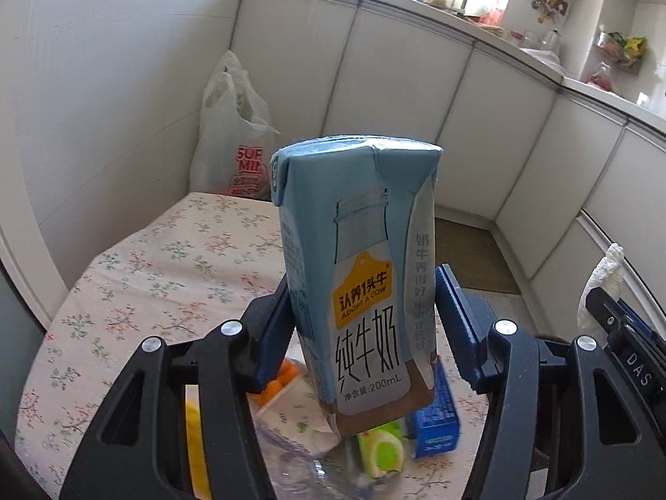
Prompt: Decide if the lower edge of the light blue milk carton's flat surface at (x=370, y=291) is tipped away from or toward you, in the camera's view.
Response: away

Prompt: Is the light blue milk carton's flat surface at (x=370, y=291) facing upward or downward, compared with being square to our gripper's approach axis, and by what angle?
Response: up by 11 degrees

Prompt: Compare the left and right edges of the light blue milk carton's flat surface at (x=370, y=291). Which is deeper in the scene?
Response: right

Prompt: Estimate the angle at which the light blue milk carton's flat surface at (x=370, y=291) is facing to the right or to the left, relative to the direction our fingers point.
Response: right by 28 degrees

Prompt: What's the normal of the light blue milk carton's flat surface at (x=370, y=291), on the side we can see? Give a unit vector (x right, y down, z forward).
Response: (0.36, 0.23, -0.91)

